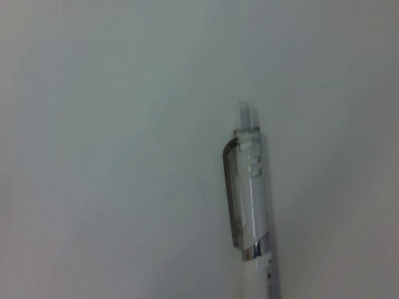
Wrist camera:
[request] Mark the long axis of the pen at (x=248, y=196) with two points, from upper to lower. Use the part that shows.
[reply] (x=240, y=103) and (x=257, y=298)
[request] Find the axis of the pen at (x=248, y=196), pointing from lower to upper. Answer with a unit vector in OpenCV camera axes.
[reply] (-0.07, -1.00, 0.00)
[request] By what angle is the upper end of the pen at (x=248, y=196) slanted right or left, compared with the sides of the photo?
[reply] 5° left.
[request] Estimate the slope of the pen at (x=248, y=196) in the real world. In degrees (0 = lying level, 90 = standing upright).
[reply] 3°.
